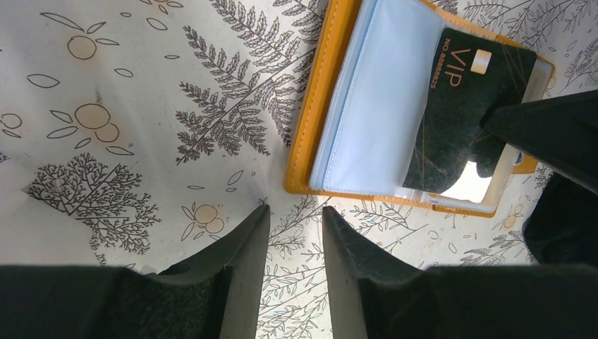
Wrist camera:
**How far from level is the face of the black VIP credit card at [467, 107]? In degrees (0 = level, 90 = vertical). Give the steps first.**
Normal (right, down, forward): (0.19, 0.27, -0.95)
Up: (0.35, 0.29, -0.89)
Result: 10 degrees

